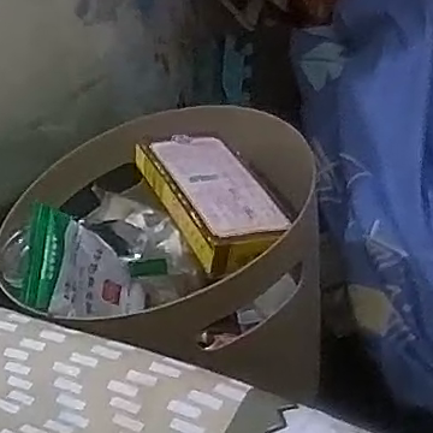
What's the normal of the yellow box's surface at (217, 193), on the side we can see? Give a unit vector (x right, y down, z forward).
(0.10, -0.83, -0.55)
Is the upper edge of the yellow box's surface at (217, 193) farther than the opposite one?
yep
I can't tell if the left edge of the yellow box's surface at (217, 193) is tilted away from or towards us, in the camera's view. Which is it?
towards us
